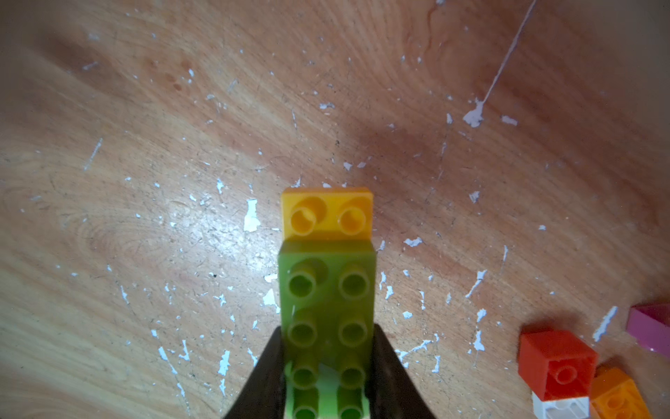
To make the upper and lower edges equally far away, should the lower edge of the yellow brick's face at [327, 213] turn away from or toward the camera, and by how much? Turn it toward the camera by 13 degrees.
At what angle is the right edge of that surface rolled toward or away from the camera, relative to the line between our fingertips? Away from the camera by 1 degree.
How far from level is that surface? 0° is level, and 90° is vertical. 3 degrees.
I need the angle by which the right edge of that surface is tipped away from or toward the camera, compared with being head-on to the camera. Away from the camera by 1 degree.
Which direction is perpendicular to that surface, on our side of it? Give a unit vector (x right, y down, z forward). [0.04, 0.21, -0.98]
